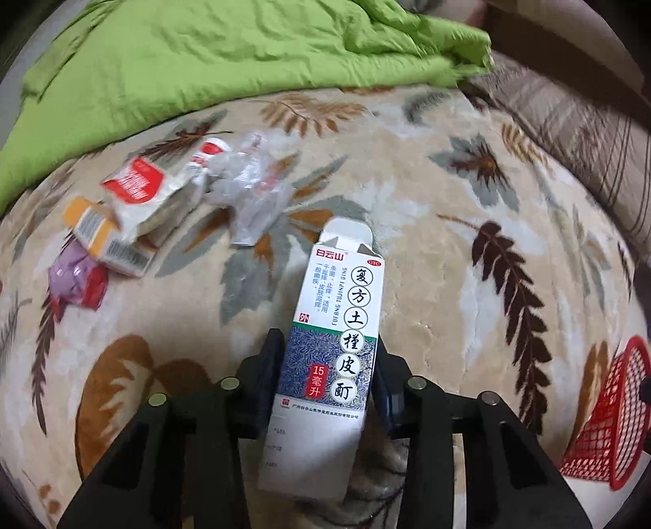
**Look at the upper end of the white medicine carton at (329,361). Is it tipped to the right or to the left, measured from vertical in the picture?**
right

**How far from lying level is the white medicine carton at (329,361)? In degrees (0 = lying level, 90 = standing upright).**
1 degree

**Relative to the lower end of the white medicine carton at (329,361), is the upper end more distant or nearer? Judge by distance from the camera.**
more distant

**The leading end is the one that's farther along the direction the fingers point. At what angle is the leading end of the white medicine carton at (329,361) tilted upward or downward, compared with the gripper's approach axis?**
up by 43 degrees

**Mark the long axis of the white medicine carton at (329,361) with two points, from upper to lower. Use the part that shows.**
(355,220) and (298,498)

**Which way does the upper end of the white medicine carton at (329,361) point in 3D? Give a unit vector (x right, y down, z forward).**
(0.19, -0.81, 0.55)

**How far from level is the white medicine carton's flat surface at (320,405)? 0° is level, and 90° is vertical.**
4 degrees

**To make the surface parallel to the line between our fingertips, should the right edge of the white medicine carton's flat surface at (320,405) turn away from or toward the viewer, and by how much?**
turn it toward the viewer by 4 degrees

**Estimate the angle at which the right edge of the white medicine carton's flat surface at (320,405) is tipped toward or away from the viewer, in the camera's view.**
away by 4 degrees

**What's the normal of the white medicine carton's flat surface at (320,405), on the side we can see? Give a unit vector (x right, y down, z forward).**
(0.09, -0.51, -0.86)

